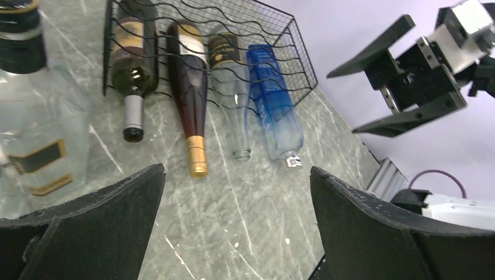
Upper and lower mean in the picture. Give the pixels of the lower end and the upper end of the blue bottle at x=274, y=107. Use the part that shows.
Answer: x=292, y=168 and x=255, y=43
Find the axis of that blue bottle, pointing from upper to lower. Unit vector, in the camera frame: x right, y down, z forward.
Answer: x=0.21, y=0.88, z=-0.42
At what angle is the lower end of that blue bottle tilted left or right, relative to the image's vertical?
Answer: right by 17°
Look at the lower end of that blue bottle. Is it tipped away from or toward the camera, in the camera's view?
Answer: toward
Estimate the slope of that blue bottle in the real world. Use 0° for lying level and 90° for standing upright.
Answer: 1°
